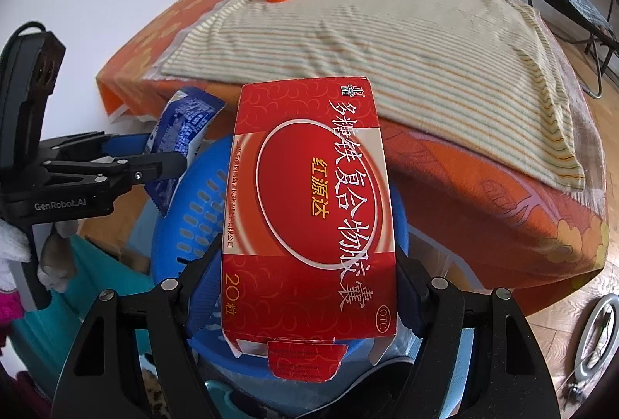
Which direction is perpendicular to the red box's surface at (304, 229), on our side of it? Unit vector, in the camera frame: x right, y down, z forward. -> x=-0.08, y=-0.27, z=-0.96
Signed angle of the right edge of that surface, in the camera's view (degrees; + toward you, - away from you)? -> 6
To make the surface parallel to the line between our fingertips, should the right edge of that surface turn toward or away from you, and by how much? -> turn it away from me by 6 deg
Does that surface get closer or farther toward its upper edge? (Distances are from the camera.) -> farther
